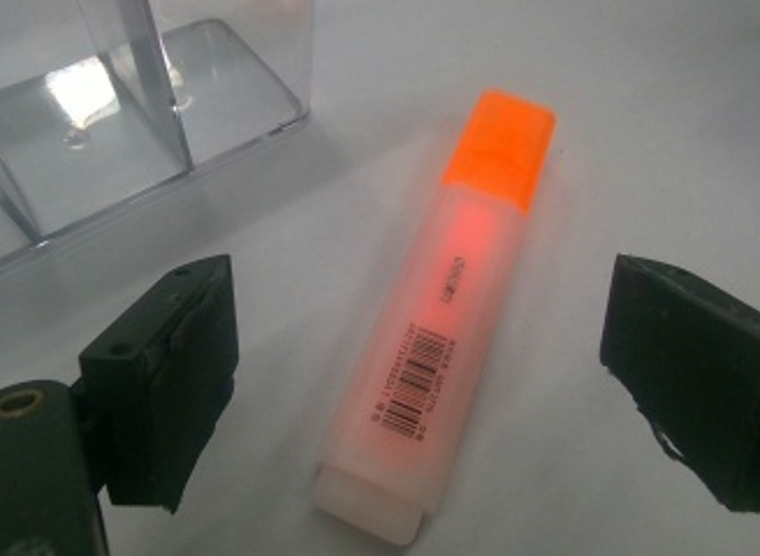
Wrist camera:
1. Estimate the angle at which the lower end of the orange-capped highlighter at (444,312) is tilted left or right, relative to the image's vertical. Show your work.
Ends: lower (363,528); upper (523,98)
Result: Left by 20°.
